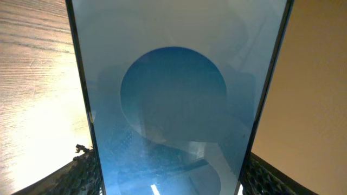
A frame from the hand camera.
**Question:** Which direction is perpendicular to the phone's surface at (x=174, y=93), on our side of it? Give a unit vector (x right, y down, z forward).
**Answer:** x=0.03, y=0.37, z=-0.93

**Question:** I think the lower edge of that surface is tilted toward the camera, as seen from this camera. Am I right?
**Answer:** no

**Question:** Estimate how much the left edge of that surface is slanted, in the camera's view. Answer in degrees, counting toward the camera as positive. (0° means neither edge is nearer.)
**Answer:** 2

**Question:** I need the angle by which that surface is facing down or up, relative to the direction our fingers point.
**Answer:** up by 4°

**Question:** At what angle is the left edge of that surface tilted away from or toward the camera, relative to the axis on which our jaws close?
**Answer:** toward the camera by 2°

